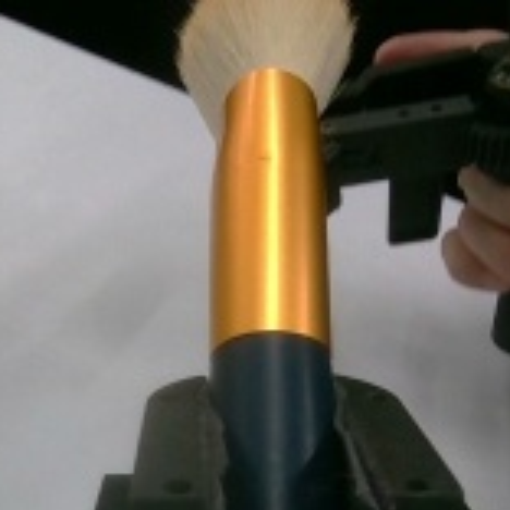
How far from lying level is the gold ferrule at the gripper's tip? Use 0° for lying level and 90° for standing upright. 27°
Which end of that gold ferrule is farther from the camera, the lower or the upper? the upper end
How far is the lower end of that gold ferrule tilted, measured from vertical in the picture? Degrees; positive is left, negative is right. 1
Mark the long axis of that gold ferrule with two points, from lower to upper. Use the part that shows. [268, 343] and [274, 69]
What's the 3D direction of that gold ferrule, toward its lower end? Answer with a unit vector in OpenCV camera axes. [-0.02, 0.82, -0.58]
